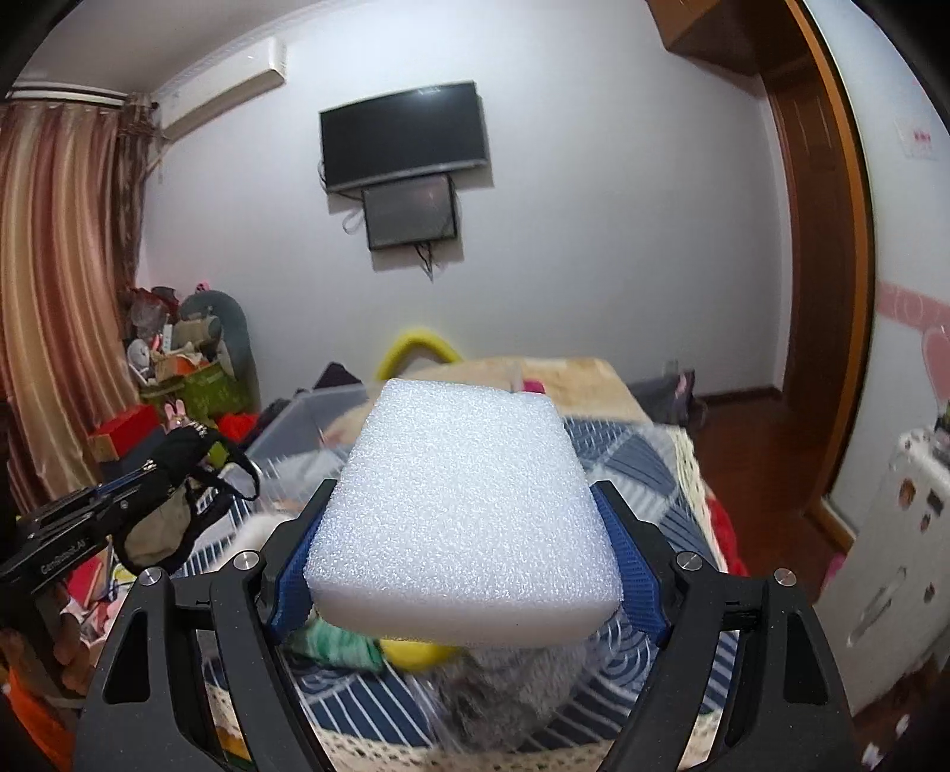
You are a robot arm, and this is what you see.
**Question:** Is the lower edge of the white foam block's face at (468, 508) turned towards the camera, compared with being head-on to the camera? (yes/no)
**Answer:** yes

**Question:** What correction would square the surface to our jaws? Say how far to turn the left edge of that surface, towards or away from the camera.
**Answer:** turn it away from the camera by 4°

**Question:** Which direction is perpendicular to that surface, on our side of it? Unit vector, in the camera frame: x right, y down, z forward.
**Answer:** [0.09, -0.89, -0.45]

